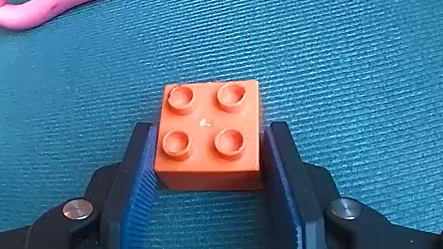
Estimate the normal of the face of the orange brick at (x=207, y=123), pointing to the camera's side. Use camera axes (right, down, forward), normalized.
(-0.11, -0.38, -0.92)
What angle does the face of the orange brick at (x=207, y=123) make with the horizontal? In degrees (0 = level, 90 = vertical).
12 degrees
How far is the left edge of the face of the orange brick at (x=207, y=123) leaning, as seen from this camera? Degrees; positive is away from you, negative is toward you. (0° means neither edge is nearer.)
9
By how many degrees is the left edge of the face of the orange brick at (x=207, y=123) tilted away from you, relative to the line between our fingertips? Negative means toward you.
8
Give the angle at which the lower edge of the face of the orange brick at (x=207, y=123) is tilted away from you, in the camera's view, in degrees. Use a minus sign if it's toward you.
-23
